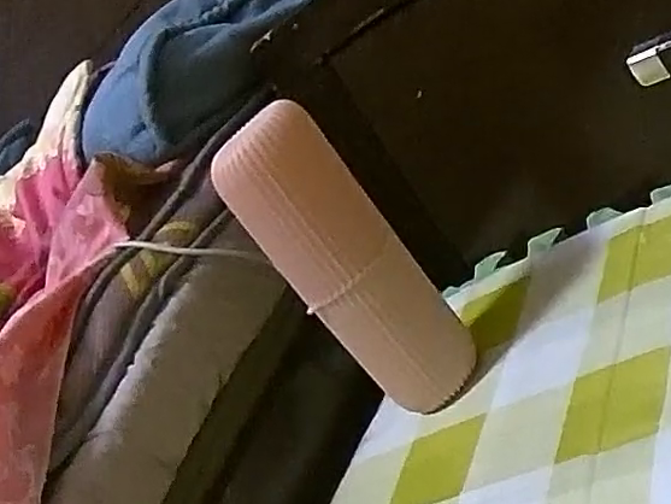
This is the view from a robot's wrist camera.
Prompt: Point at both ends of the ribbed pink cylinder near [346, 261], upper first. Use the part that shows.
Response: [248, 122] and [453, 398]

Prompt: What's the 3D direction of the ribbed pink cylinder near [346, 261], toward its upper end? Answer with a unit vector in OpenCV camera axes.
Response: [-0.61, -0.74, -0.28]

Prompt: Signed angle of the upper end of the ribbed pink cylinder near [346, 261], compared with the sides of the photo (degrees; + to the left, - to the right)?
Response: 37

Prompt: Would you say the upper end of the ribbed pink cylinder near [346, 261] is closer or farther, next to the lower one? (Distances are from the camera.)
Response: Closer

